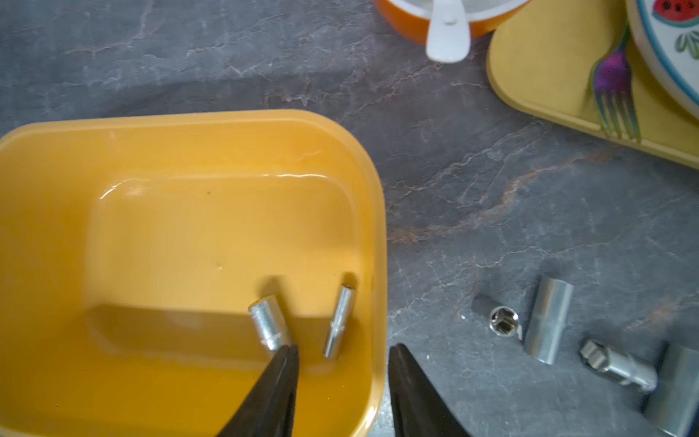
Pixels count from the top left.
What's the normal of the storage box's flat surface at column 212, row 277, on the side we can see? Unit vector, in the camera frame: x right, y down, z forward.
(-0.08, -0.05, -1.00)
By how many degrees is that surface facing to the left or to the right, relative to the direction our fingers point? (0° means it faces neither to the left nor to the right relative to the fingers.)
To the left by 7°.
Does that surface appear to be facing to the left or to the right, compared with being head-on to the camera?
To the left.
